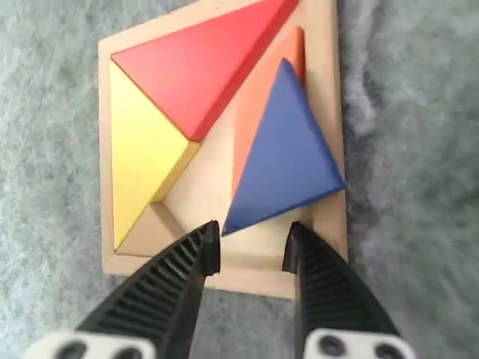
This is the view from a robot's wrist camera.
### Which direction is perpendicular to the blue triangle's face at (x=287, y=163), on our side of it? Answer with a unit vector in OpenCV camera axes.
(-0.55, -0.07, -0.83)

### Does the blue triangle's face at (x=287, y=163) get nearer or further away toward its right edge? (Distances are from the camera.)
Nearer

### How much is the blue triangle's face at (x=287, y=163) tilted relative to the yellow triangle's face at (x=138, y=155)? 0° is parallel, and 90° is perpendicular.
4°

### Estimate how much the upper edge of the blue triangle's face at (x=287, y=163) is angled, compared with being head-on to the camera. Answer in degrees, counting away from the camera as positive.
7

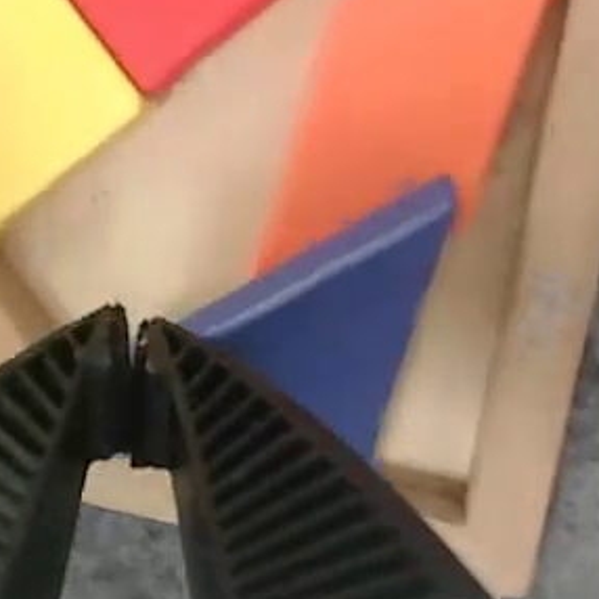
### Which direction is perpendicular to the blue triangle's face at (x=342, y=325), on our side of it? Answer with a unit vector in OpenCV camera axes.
(0.24, 0.38, -0.89)

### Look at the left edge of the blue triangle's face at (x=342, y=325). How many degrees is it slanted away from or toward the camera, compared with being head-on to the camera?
18° toward

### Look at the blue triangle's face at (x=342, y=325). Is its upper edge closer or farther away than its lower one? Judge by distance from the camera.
Closer

